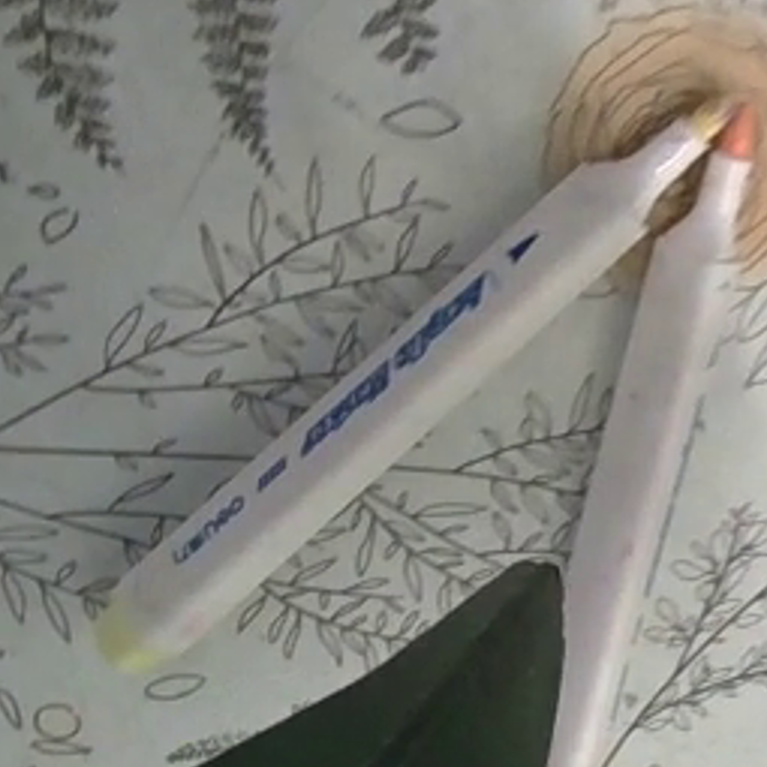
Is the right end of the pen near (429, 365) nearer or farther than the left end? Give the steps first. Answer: Ends: right (725, 99); left (106, 657)
Axis, left to right (right, down, forward): (0.71, -0.66, -0.25)
Result: Nearer.
